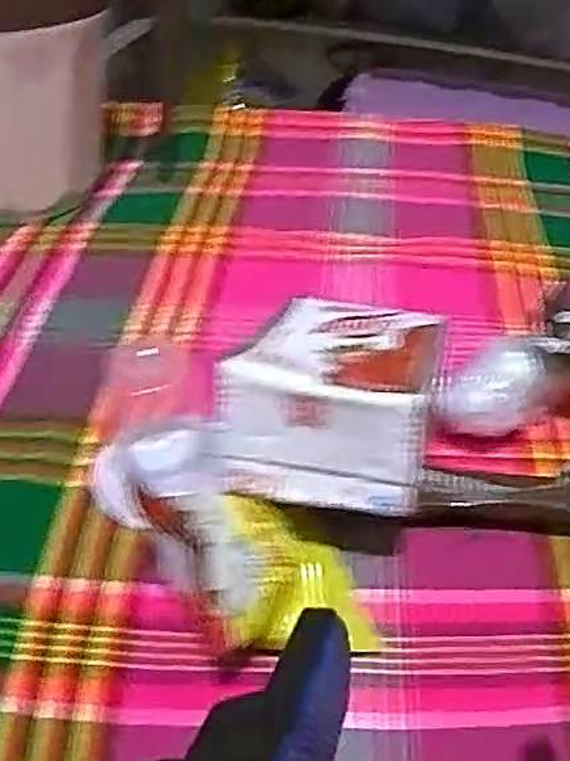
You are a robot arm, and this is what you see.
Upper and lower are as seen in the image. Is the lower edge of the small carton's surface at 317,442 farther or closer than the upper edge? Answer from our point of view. Farther.
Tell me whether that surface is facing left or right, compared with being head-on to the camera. Left.
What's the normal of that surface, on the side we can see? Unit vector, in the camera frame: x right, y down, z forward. x=-0.23, y=0.35, z=-0.91
